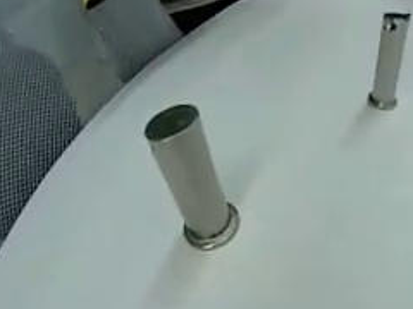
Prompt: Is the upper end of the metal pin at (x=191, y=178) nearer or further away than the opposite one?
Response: nearer

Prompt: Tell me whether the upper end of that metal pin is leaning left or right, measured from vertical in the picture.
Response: left

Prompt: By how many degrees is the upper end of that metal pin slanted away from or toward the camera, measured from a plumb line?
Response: toward by 1°

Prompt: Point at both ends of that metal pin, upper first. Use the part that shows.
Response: (x=166, y=109) and (x=219, y=247)

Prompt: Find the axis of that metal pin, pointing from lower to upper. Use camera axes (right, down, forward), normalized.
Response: [-0.24, -0.72, -0.65]

